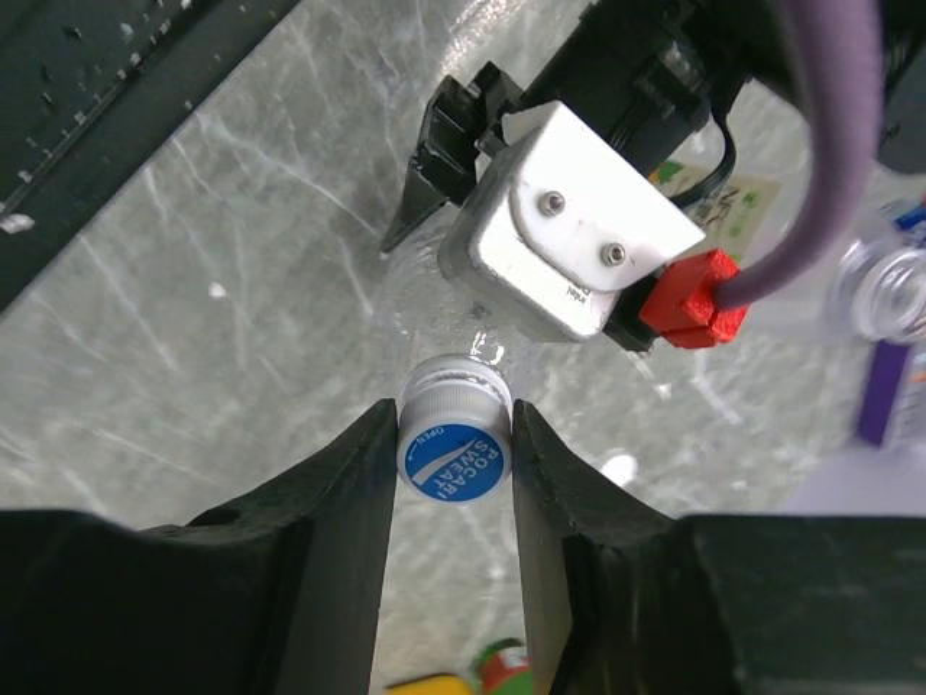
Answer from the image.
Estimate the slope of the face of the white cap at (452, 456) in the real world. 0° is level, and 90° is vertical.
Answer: 21°
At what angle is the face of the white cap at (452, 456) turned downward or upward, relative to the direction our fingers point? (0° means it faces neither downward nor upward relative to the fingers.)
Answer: 19° up
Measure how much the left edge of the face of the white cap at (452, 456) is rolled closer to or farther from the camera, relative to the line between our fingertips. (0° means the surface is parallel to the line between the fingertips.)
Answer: 2° closer
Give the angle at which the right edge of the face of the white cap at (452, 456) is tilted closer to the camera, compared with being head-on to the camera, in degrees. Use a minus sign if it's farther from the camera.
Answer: 0
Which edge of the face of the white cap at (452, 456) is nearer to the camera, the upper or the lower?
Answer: upper
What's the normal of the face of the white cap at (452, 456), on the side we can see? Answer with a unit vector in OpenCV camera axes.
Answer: [0.01, 0.53, -0.85]
